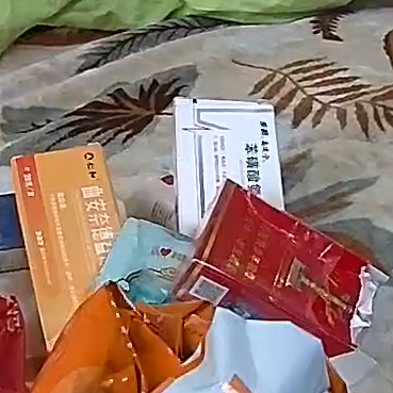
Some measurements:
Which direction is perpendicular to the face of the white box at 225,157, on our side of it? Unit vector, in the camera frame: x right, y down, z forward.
x=0.00, y=-0.43, z=-0.90

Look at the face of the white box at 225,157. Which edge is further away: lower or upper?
The upper edge.

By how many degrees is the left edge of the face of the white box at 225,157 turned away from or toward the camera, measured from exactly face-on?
3° toward the camera.

